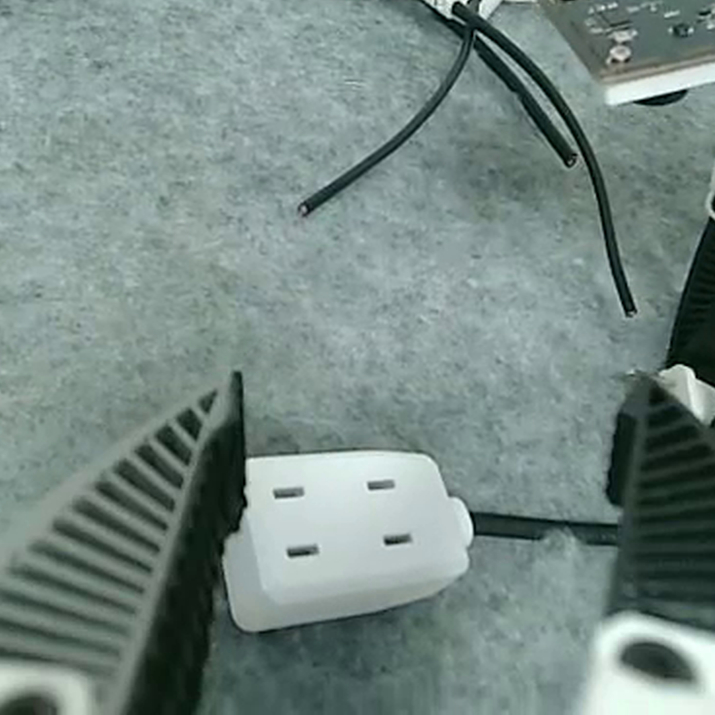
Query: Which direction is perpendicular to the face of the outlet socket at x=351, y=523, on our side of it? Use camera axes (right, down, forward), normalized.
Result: x=0.39, y=-0.51, z=-0.77
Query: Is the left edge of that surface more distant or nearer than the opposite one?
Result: nearer
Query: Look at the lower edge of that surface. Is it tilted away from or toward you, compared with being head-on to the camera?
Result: toward me
